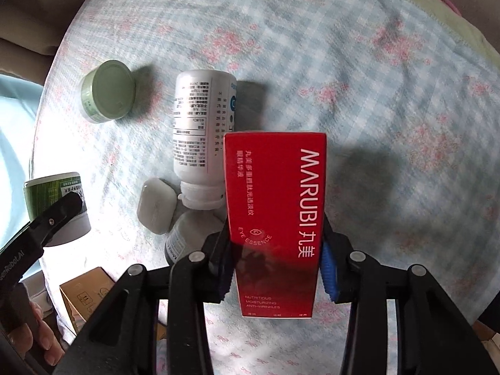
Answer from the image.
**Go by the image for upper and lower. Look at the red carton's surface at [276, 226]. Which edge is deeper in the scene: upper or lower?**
lower

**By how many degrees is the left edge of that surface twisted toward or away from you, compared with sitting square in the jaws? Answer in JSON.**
{"direction": "away", "degrees": 3}

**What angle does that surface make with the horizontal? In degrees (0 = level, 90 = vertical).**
10°

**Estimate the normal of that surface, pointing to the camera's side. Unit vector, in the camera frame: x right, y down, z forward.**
(-0.17, 0.27, -0.95)

